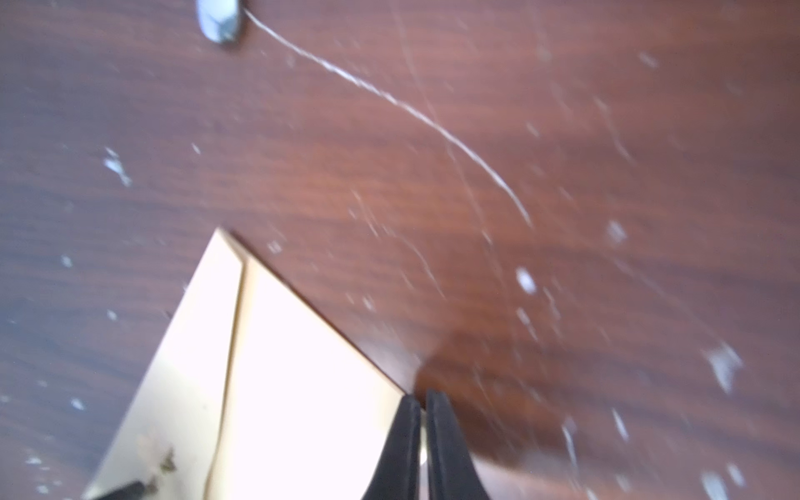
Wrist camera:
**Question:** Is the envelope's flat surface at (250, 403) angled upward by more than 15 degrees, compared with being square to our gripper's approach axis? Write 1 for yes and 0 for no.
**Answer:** 1

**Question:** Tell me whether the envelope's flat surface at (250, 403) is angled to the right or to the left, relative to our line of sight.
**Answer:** to the left

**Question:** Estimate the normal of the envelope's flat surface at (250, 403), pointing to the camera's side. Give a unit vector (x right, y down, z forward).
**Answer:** [-0.21, 0.01, -0.98]

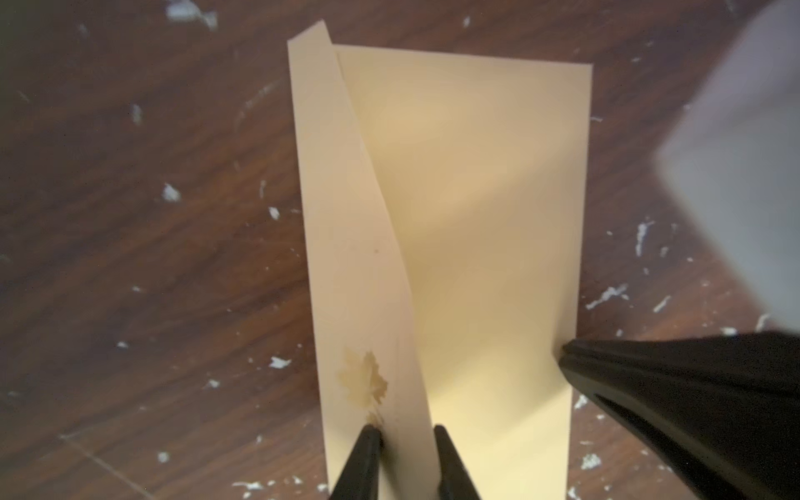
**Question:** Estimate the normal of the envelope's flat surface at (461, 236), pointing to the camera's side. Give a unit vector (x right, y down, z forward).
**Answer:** [0.16, 0.10, -0.98]

